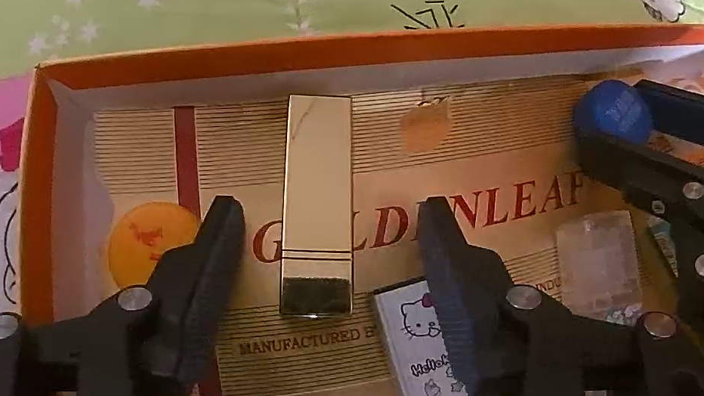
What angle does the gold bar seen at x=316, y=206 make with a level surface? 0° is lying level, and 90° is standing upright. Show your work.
Ends: upper x=320, y=96; lower x=312, y=316
Axis, lower to upper (right, down, forward): (0.01, -0.95, 0.30)
Up: (0.14, -0.26, -0.96)
Result: 2 degrees
